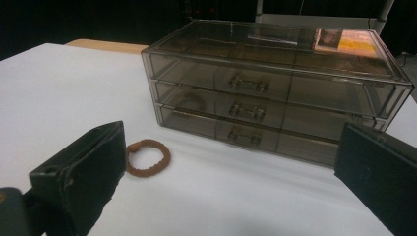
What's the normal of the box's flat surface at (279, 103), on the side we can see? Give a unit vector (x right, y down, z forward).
[-0.37, 0.57, -0.73]
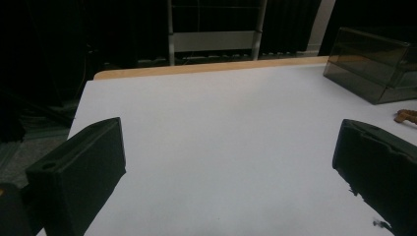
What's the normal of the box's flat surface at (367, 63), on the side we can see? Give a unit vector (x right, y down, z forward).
[-0.95, 0.12, -0.28]
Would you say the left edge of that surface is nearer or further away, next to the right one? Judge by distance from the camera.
Further away
